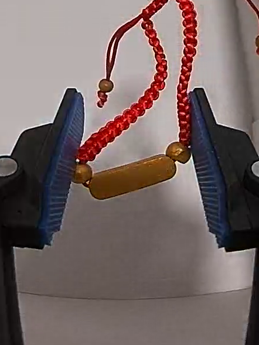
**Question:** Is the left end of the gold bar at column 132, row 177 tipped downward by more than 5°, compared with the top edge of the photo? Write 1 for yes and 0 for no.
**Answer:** 1

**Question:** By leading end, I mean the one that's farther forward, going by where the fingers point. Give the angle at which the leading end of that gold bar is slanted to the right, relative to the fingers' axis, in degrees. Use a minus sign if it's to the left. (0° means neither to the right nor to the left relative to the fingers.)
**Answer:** 75

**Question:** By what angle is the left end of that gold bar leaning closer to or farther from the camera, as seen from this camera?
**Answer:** Closer to the camera by 3°.

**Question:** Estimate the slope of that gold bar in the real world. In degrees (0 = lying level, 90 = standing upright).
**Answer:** 1°.

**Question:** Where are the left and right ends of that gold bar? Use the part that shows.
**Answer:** column 89, row 190 and column 175, row 163

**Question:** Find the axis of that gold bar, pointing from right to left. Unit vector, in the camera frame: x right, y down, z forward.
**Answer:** x=-0.95, y=0.31, z=-0.05

